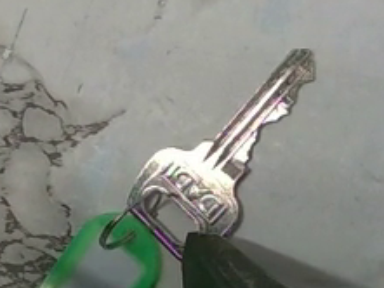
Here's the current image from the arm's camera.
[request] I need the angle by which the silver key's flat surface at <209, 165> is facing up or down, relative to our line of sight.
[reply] up by 4 degrees
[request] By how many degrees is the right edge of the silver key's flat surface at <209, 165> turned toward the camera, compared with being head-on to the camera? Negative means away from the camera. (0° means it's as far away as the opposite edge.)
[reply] 17
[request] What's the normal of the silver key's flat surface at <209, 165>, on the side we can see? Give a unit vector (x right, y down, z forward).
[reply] [-0.32, -0.09, -0.94]
